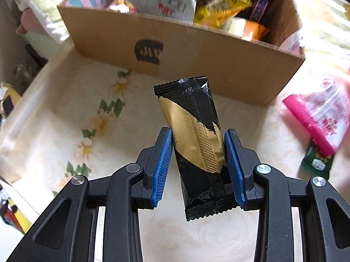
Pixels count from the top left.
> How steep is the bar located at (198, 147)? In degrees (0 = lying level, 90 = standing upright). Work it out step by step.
Ends: lower (213, 216); upper (184, 77)
Axis, upper to lower (right, down, forward): (0.16, 0.96, -0.22)
Up: (-0.08, -0.31, -0.95)
Result: 6 deg
